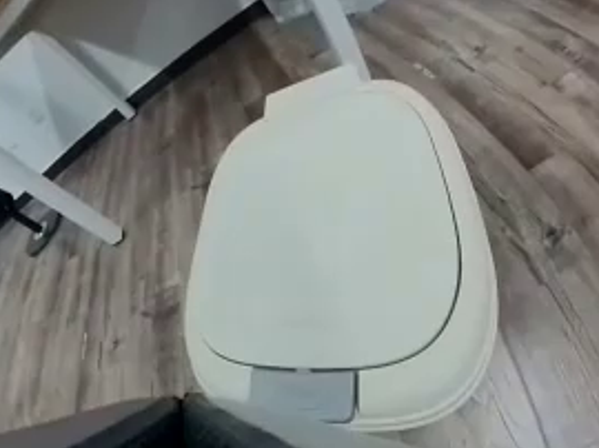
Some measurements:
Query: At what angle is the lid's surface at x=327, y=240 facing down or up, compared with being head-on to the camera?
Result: up by 30°
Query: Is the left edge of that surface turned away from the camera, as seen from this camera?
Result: yes
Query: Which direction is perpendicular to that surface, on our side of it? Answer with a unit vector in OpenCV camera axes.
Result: (-0.36, -0.52, -0.78)
